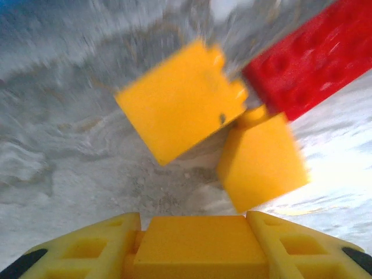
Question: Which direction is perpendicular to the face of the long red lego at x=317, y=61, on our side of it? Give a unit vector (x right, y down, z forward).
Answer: (-0.03, 0.15, -0.99)

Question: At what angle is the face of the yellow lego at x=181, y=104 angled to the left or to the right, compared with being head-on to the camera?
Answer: 2 degrees left.

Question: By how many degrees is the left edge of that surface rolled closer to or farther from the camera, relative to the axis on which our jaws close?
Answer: 0 degrees.

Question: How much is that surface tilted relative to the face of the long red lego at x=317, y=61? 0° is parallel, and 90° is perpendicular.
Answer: 4 degrees.

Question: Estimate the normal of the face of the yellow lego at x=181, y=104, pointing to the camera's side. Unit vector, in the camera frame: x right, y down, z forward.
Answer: (-0.02, 0.08, -1.00)

